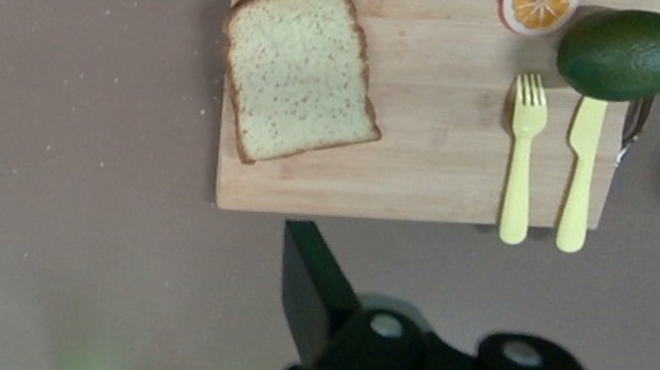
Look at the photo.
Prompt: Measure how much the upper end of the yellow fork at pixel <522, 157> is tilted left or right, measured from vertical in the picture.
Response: right by 8°

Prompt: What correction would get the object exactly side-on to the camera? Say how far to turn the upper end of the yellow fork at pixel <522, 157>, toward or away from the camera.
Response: turn it away from the camera by 32°

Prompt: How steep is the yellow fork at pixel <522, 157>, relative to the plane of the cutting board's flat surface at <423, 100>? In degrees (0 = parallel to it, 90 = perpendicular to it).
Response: 3°

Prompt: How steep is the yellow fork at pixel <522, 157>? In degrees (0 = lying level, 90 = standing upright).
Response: 3°

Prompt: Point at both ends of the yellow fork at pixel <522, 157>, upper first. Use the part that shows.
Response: <533, 73> and <510, 244>

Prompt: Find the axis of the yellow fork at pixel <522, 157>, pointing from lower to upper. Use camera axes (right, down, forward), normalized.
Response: [0.04, -0.81, -0.58]

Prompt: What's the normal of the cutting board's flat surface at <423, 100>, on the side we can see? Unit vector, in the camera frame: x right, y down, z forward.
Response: [0.19, 0.54, -0.82]

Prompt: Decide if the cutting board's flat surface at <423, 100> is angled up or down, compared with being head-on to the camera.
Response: down

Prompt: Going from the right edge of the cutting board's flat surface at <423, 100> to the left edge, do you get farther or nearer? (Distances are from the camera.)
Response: nearer

